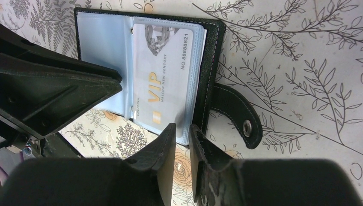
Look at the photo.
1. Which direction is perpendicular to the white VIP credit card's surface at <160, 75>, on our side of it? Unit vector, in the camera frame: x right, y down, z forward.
(-0.50, 0.29, -0.82)
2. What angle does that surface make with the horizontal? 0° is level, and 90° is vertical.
2°.
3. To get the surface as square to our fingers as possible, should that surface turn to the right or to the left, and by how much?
Turn it 33° to the right.
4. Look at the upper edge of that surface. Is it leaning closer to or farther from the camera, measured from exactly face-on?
Closer to the camera.
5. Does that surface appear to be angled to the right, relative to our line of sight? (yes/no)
No.
